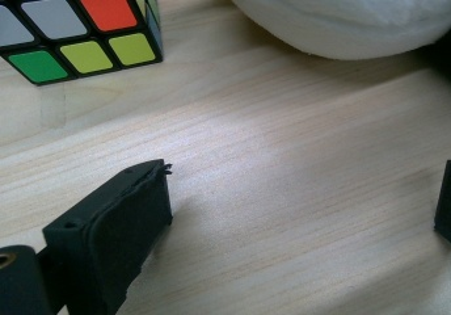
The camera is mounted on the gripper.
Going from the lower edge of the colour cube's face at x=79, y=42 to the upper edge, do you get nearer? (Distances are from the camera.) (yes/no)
Yes

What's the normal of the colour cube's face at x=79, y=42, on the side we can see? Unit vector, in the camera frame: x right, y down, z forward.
x=0.16, y=0.87, z=-0.46

